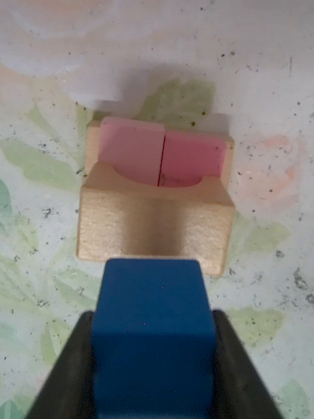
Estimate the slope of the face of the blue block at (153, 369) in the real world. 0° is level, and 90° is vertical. 7 degrees
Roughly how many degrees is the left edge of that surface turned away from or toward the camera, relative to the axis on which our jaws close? 1 degree away
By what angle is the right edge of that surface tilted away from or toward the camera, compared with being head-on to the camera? 1 degree toward
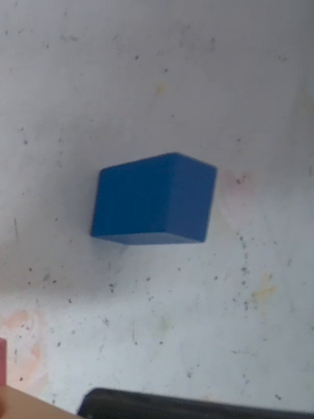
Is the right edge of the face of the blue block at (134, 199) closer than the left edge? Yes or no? Yes
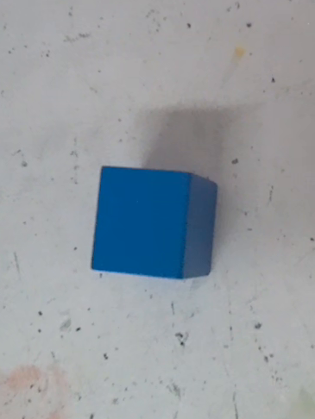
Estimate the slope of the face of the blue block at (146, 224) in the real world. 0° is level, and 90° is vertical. 1 degree
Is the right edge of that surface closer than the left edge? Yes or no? Yes
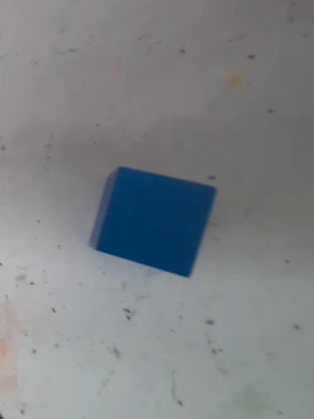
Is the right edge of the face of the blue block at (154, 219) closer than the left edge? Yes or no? No
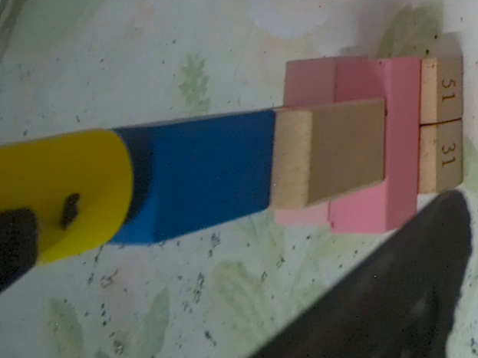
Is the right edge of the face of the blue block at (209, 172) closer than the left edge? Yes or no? No
